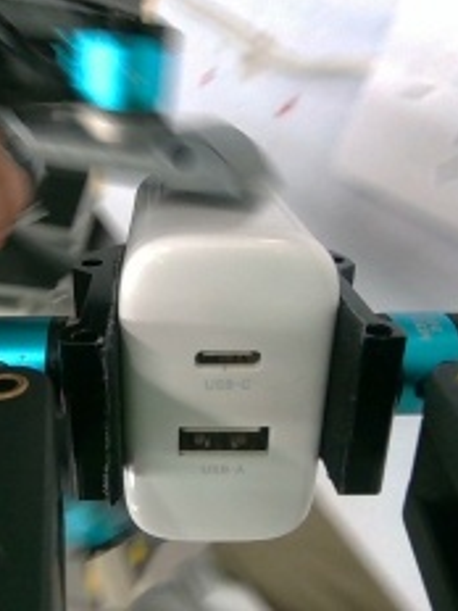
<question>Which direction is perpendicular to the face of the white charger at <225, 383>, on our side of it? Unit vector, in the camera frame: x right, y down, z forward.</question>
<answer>x=0.12, y=0.30, z=-0.95</answer>
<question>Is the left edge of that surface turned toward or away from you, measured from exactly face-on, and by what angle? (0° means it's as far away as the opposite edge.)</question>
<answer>7° toward</answer>
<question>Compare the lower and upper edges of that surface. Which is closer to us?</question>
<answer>Upper</answer>
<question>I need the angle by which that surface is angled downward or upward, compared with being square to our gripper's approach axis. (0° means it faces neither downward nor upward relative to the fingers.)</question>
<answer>2° up</answer>
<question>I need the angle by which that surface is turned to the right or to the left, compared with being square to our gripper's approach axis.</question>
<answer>1° left</answer>
